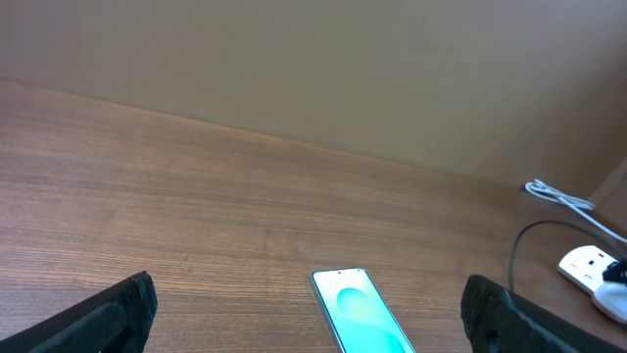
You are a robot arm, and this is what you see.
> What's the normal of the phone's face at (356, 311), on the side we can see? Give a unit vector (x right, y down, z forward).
(0.27, -0.82, -0.50)
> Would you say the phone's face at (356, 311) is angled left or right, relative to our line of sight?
right
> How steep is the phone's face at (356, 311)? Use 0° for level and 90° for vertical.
3 deg
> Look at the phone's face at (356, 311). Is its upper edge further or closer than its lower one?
further
